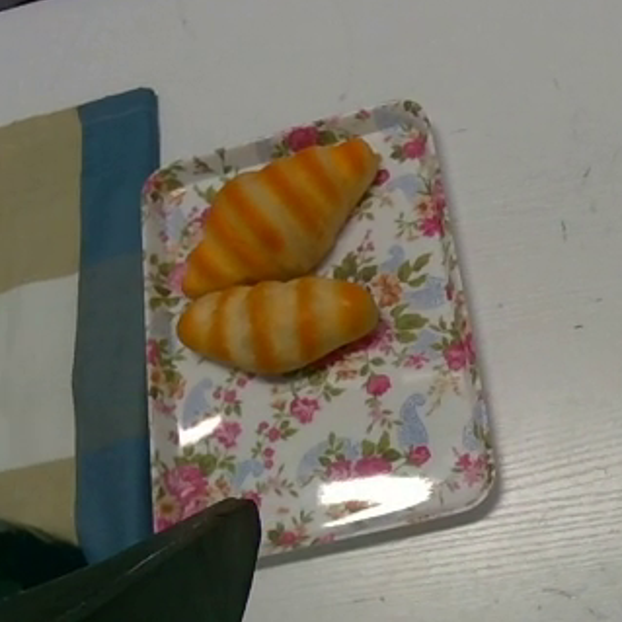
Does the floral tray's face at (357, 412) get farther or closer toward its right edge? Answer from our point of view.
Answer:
closer
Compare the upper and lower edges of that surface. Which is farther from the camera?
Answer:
upper
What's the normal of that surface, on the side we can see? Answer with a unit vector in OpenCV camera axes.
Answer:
x=-0.37, y=-0.43, z=-0.82
